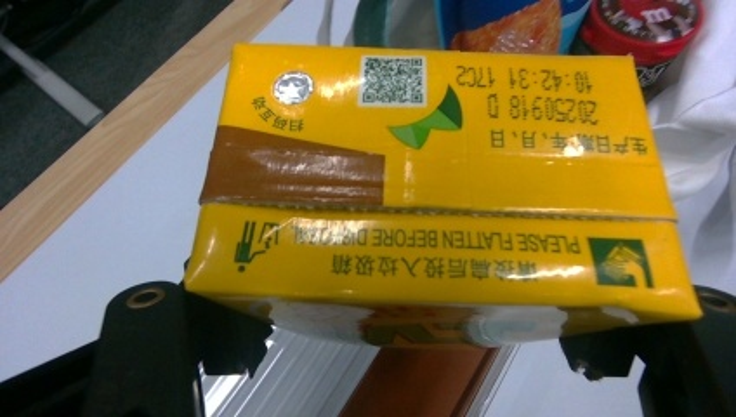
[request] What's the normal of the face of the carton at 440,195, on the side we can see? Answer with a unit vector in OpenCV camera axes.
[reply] x=-0.02, y=-0.32, z=-0.95
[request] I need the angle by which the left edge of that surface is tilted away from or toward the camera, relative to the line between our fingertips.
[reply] away from the camera by 1°
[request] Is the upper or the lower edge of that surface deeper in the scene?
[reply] the upper edge
